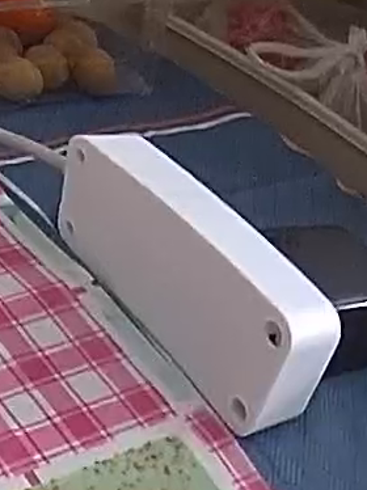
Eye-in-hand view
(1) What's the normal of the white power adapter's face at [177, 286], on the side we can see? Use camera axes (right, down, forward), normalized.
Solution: x=-0.70, y=0.10, z=-0.71
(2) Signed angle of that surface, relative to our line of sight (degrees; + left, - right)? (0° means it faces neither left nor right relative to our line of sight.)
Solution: 45
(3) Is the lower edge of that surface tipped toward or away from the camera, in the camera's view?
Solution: away from the camera
